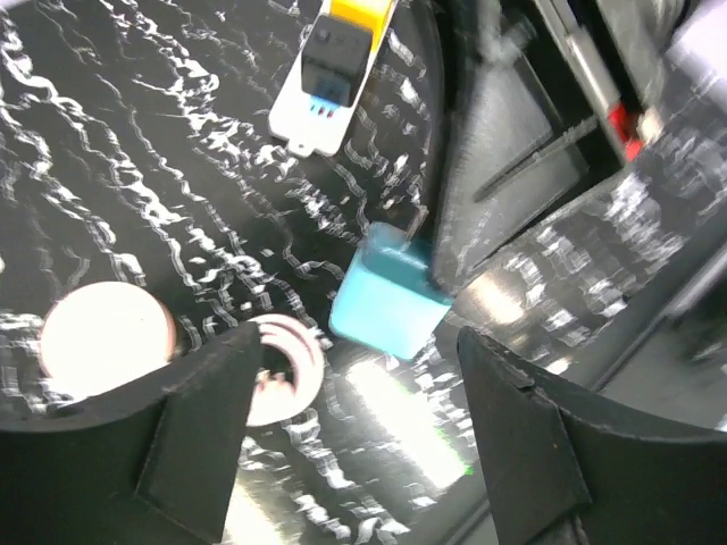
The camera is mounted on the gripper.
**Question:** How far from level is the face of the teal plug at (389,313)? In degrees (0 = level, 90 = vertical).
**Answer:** 49 degrees

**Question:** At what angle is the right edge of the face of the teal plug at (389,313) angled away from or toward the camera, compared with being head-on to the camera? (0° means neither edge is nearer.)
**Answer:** toward by 8 degrees

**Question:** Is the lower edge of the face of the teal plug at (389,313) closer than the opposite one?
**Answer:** no

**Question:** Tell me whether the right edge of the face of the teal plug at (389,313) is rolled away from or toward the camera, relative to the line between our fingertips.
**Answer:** toward

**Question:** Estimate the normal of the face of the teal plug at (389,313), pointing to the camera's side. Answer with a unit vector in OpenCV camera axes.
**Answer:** (-0.16, 0.48, -0.86)

